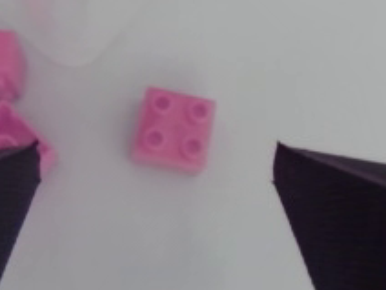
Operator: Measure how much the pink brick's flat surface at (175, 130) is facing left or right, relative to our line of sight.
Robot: right by 6°
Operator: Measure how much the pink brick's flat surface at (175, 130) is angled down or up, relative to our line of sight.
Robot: up by 14°
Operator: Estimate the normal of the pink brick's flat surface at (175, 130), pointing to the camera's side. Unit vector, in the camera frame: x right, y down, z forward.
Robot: (0.14, -0.21, -0.97)
